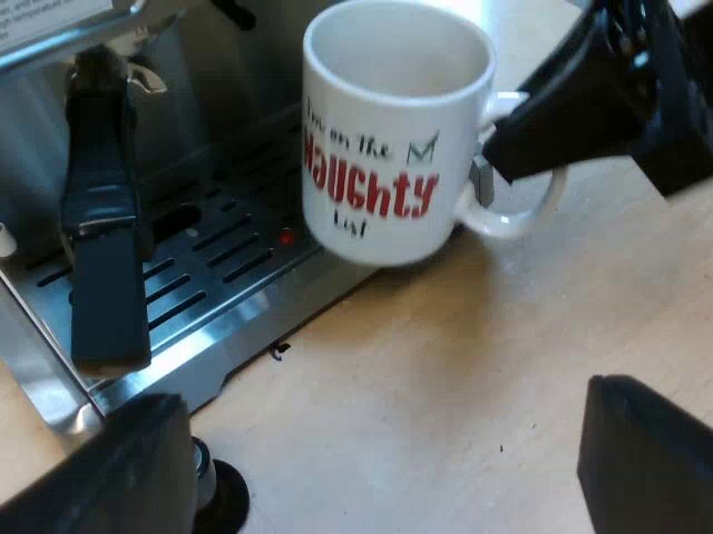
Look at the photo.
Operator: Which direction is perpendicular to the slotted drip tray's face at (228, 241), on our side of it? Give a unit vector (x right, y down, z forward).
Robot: [0.05, -0.61, -0.79]
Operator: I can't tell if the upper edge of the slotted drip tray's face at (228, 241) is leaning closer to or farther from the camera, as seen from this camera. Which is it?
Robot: Farther from the camera
